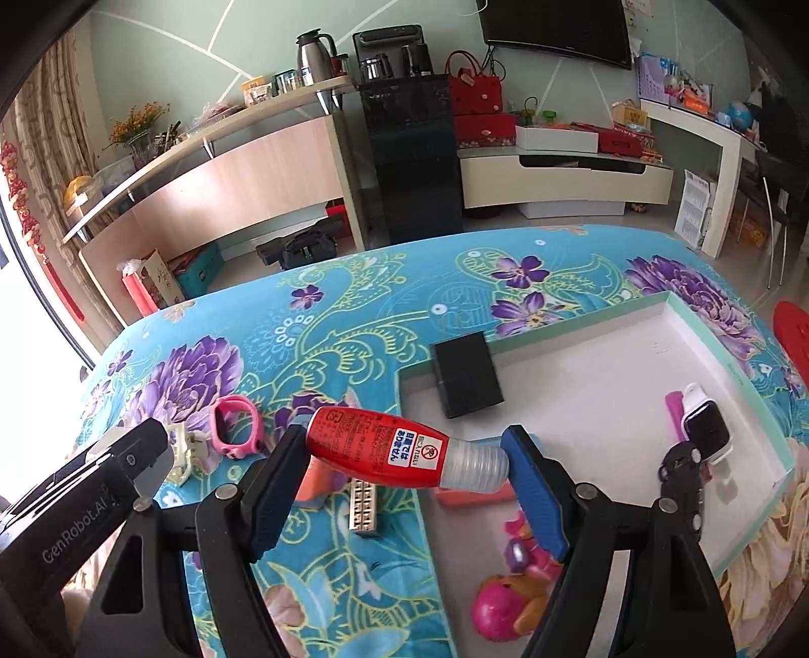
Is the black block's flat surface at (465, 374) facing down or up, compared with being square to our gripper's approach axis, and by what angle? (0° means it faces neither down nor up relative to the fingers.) up by 16°
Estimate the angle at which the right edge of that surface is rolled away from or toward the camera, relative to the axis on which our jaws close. 0°
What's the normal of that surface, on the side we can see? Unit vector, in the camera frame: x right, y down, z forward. x=0.00, y=-0.08, z=-1.00
